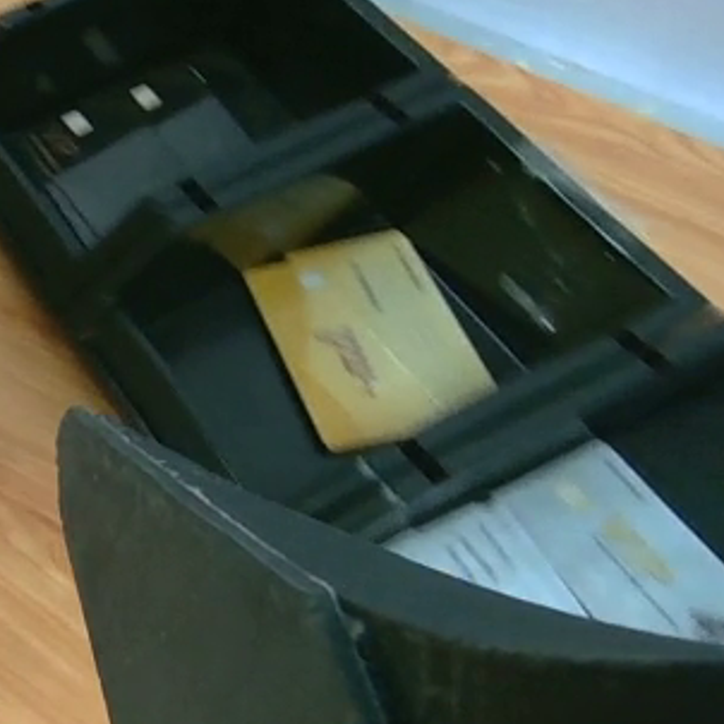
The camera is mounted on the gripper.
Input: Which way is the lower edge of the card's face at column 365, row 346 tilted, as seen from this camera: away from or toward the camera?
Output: toward
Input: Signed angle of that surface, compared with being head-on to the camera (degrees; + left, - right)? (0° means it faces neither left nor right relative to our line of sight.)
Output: -23
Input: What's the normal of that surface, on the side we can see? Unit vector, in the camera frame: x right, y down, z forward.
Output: (0.35, -0.46, -0.82)
